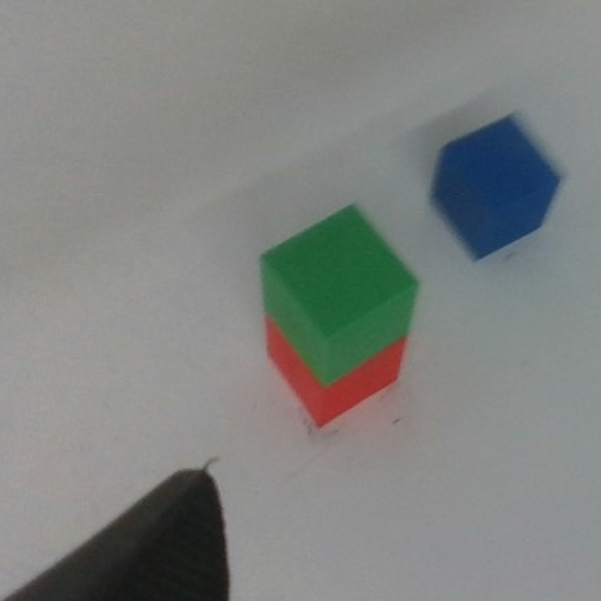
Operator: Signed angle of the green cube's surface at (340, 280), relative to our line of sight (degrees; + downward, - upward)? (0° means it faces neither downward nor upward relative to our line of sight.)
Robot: -27
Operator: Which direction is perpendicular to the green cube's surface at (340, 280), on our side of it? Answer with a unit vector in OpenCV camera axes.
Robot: x=-0.02, y=-0.43, z=-0.90
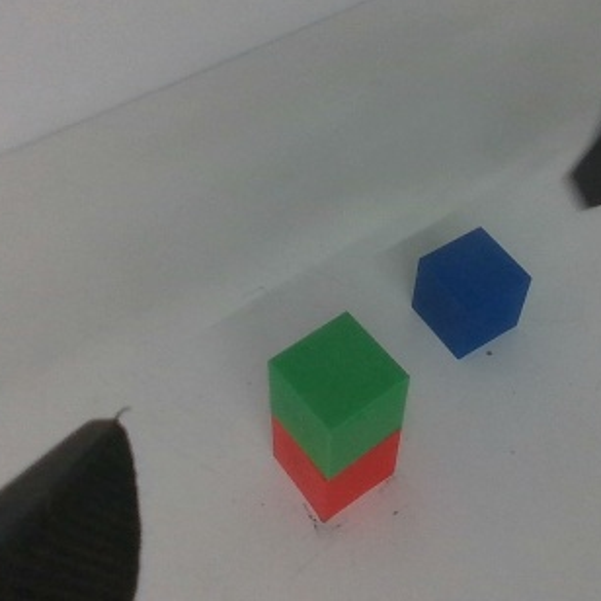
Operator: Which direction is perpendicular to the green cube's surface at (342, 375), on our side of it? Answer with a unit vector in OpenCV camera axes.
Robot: x=-0.02, y=-0.57, z=-0.82
